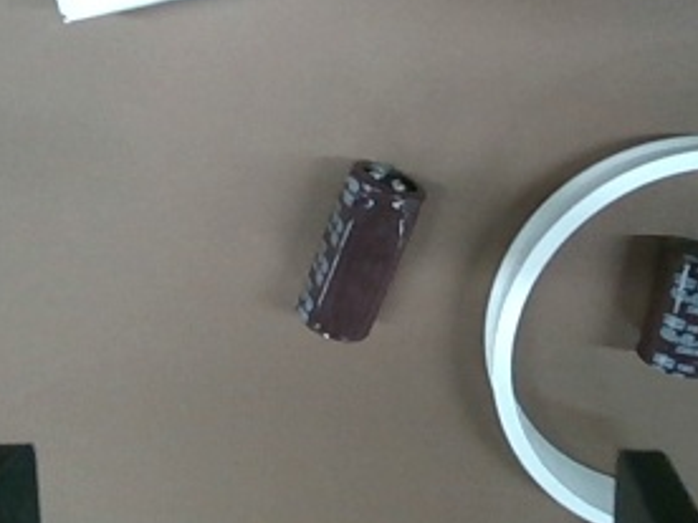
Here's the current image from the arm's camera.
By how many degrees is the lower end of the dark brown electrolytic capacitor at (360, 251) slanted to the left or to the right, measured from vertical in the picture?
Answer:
22 deg to the left
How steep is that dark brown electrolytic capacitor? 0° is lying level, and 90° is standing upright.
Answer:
3 deg
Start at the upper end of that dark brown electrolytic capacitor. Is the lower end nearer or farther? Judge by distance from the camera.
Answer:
Farther
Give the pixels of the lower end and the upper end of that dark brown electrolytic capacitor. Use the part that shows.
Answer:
(325, 336) and (394, 168)
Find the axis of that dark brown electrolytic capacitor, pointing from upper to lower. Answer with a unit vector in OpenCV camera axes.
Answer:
x=-0.36, y=0.88, z=0.31
